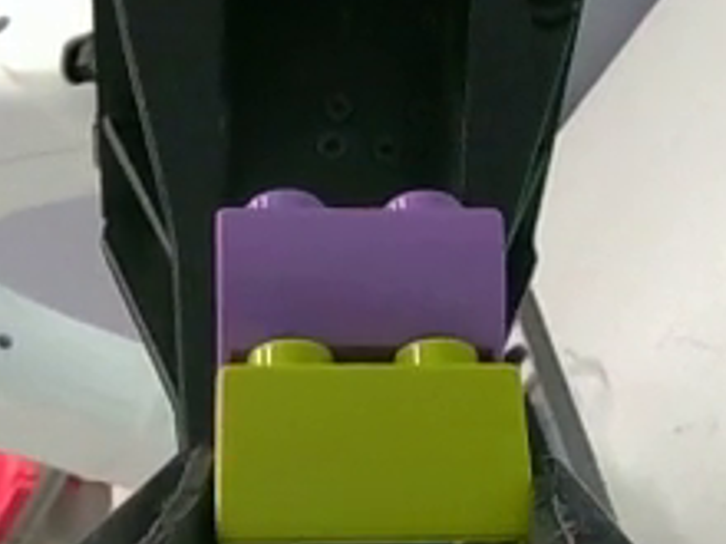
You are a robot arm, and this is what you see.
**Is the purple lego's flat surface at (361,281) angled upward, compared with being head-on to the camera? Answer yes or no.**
yes

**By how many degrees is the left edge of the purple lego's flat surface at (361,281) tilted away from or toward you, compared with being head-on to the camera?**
toward by 4 degrees

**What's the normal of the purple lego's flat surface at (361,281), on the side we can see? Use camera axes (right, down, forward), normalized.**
[0.07, -0.17, -0.98]

